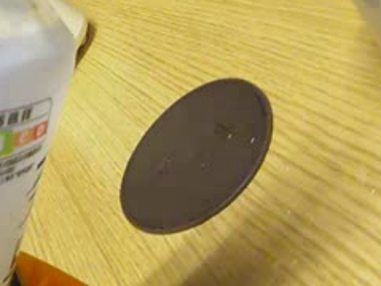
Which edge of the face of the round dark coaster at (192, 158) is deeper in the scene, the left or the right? Left
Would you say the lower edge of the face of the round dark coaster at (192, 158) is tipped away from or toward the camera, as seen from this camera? Toward
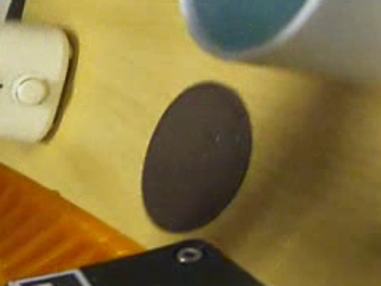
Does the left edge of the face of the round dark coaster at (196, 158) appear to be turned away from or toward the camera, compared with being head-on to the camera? Away
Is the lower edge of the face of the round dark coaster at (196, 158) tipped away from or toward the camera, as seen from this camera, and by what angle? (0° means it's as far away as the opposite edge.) 1 deg toward
